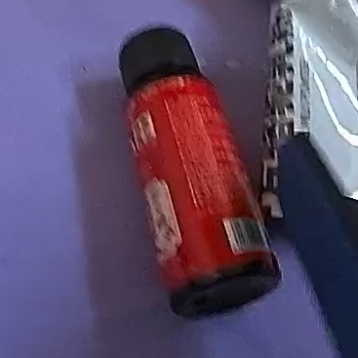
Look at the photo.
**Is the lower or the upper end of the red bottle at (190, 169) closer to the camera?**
lower

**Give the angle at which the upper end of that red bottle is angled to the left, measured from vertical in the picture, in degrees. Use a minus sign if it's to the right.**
16

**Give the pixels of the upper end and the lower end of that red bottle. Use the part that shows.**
(149, 27) and (229, 311)

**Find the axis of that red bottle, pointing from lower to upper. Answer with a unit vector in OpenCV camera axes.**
x=-0.23, y=-0.84, z=0.49

